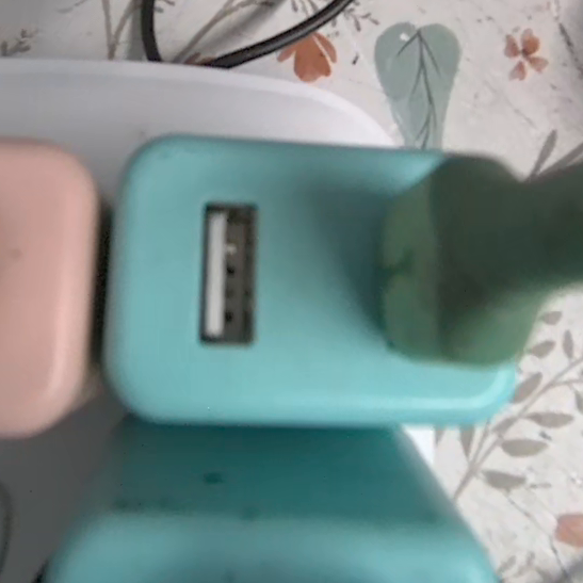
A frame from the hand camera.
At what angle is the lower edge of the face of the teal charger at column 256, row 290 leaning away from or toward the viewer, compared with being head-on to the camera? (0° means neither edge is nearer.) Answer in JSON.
{"direction": "toward", "degrees": 2}
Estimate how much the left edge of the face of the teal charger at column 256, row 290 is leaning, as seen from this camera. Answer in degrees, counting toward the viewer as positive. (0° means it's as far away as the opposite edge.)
4
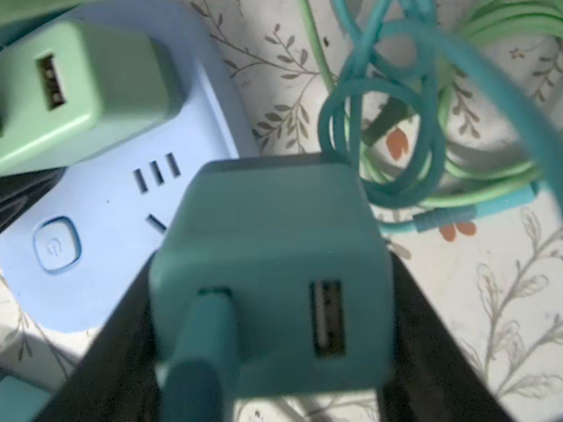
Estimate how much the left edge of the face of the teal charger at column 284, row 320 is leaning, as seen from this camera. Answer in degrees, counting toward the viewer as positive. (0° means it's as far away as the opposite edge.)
-1
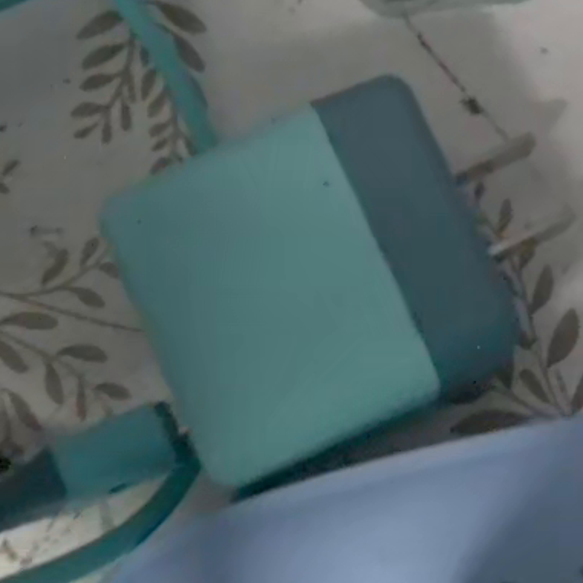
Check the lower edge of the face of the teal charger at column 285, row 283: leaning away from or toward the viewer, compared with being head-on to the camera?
toward
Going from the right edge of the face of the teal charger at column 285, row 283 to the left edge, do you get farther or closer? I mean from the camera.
farther
